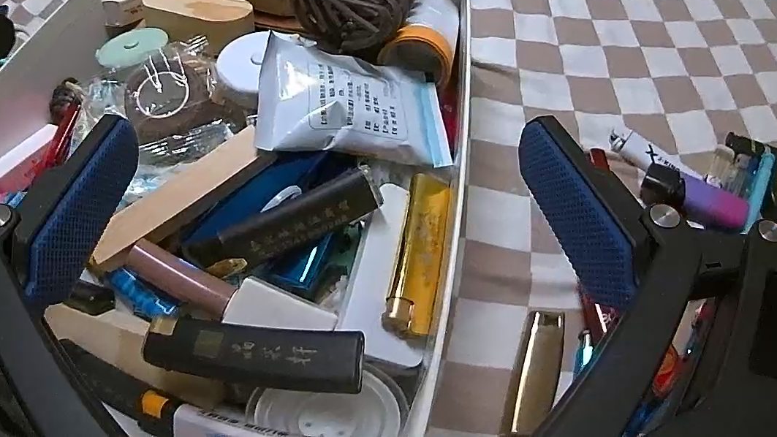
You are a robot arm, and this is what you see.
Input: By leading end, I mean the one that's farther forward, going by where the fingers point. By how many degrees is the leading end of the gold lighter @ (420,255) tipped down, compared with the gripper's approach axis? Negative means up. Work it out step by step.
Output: Ends: upper (431,174); lower (406,334)
Axis, lower to upper (right, down, forward): (0.15, -0.85, 0.51)
Fingers: (-0.11, -0.69, 0.71)
Result: -16
